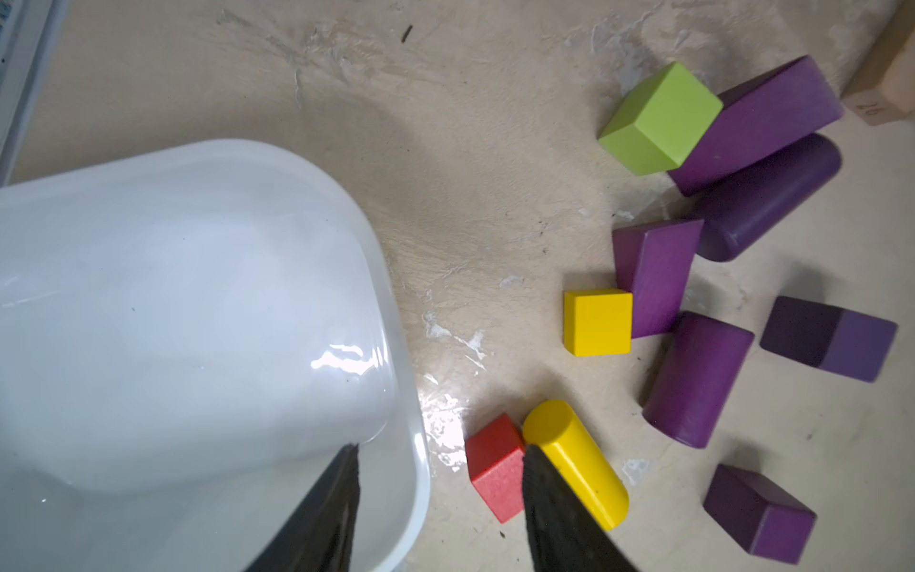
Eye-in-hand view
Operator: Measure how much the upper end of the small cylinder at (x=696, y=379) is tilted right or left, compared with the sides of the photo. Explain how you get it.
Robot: Ends: upper (x=722, y=321); lower (x=669, y=436)
Result: Right by 25 degrees
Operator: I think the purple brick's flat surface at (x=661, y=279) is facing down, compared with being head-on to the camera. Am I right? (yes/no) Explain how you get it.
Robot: Normal (right, down, forward): [0.15, 0.52, -0.84]
Result: Yes
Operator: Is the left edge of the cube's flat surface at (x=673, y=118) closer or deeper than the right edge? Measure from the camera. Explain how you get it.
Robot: Normal (right, down, forward): [0.12, 0.19, -0.98]
Result: Closer
